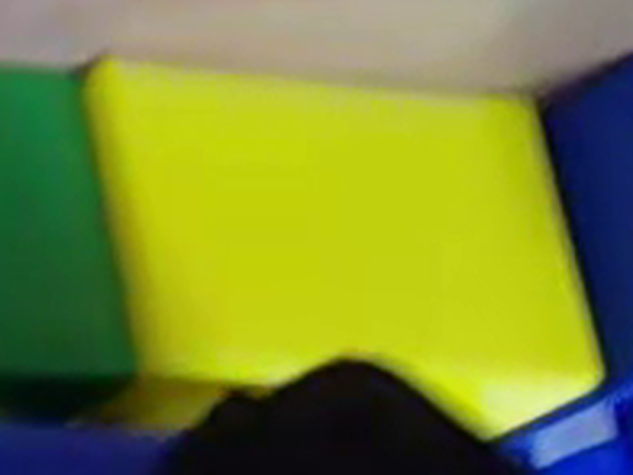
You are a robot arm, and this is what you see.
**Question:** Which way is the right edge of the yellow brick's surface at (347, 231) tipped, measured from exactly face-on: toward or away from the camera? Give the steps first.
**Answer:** Normal (right, down, forward): (0.64, -0.42, -0.65)
Result: away

